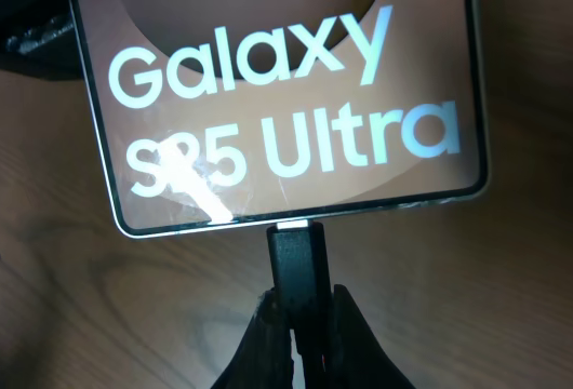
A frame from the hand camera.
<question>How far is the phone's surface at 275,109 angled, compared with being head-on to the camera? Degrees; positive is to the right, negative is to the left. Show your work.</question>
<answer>Normal (right, down, forward): [-0.13, 0.11, -0.99]
Result: -9</answer>
